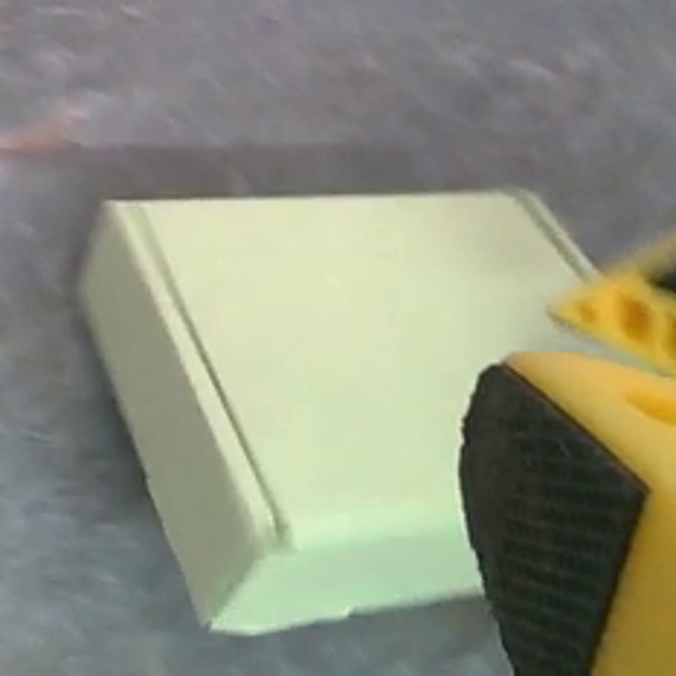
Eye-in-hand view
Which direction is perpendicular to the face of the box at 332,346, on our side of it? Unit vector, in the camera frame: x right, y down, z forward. x=0.39, y=-0.63, z=-0.67
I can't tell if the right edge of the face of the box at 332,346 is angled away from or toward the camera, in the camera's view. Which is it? away from the camera
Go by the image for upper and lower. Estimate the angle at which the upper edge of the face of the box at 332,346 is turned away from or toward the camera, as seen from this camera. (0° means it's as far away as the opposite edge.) away from the camera by 43 degrees
